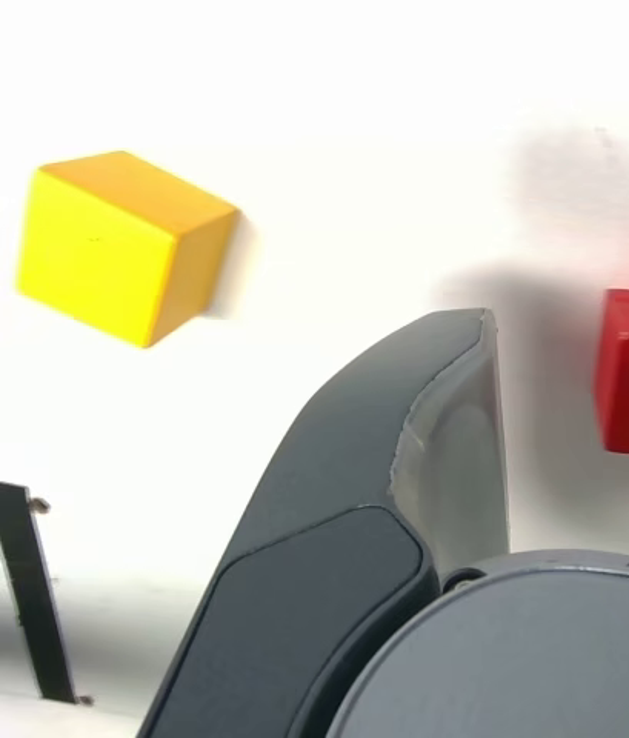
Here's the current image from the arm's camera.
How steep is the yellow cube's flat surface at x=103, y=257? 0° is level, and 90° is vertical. 2°
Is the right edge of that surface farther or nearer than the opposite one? nearer
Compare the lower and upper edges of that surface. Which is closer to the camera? the upper edge
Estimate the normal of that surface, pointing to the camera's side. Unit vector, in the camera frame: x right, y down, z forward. x=-0.29, y=0.42, z=-0.86
